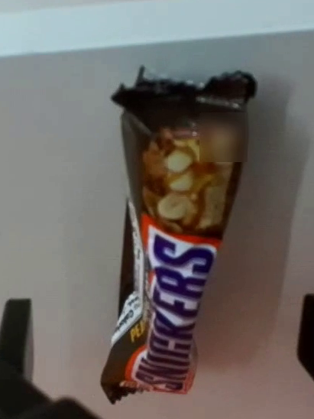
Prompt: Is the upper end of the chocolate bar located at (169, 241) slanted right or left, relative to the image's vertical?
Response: right

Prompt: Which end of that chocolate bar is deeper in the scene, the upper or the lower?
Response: the lower end

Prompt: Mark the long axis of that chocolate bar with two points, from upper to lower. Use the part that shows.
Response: (200, 68) and (140, 407)

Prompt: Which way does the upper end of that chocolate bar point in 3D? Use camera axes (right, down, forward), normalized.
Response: (0.11, -0.81, -0.58)

